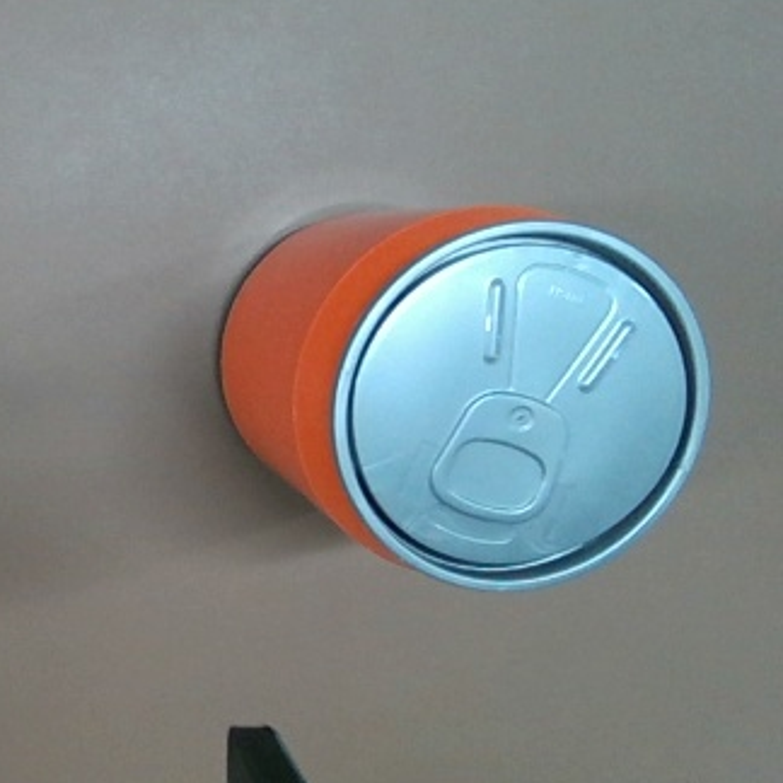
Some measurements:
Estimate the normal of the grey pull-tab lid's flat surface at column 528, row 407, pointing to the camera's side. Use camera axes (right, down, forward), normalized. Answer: (0.34, 0.18, -0.92)
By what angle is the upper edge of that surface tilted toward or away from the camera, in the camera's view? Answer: 13 degrees toward
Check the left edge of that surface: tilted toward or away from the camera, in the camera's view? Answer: toward
